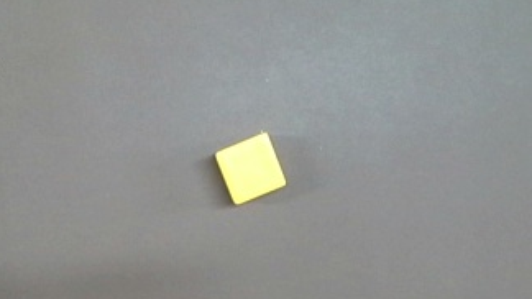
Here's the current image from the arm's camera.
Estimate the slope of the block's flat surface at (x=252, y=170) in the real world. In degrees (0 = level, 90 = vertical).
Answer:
2 deg
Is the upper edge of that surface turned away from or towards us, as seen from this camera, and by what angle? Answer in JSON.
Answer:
{"direction": "away", "degrees": 1}
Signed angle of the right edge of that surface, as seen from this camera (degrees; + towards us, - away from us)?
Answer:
-2
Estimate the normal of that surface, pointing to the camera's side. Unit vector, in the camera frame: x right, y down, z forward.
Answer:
x=0.06, y=-0.05, z=-1.00
